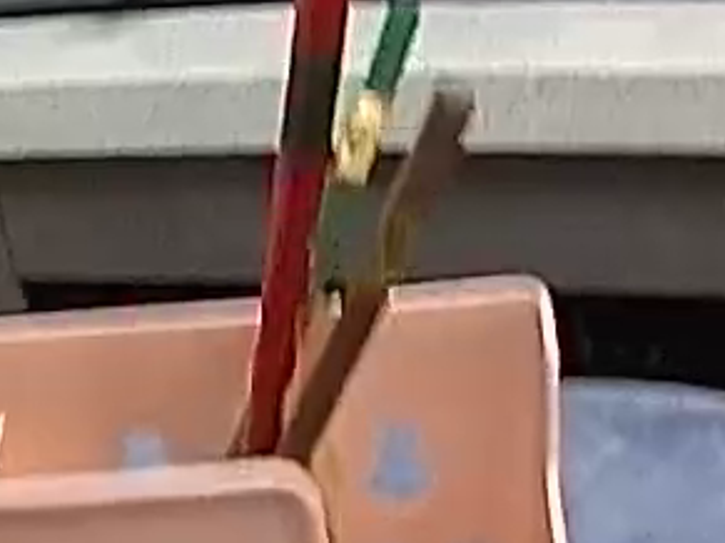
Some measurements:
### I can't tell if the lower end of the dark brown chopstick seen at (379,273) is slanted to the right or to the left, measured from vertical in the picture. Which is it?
to the left

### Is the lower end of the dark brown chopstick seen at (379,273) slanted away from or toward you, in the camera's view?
away from me

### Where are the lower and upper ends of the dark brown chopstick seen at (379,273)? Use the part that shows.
(290,457) and (464,89)

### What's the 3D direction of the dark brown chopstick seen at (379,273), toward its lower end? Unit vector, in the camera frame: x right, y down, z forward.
x=-0.38, y=0.80, z=0.46

